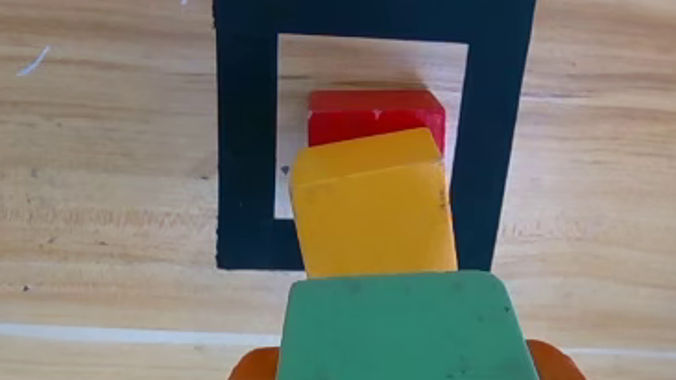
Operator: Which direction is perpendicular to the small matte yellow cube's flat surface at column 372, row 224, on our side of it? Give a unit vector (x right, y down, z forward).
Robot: (0.00, 0.24, -0.97)
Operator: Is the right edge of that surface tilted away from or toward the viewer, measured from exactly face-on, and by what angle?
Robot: 3° away
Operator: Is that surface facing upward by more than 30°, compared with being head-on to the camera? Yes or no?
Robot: no
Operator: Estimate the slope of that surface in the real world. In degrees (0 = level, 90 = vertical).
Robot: 2°
